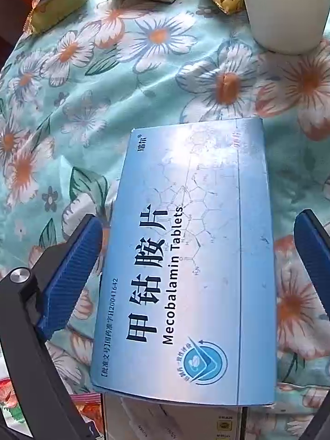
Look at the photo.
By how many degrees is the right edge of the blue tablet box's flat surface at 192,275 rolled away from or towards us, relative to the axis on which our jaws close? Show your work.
Normal (right, down, forward): (-0.27, -0.38, -0.89)
Line between the fingertips: (0.99, 0.02, -0.10)
Result: Towards by 11°
